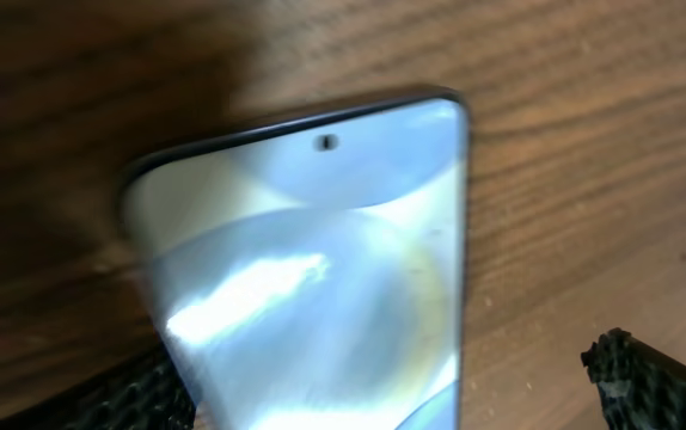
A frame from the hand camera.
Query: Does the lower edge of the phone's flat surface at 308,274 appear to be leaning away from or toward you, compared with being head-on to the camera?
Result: Away
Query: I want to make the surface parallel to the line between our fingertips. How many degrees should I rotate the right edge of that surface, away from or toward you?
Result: Turn it 27 degrees toward me
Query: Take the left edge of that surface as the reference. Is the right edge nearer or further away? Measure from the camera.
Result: Further away
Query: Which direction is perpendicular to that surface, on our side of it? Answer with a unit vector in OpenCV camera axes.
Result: (0.37, 0.35, -0.86)
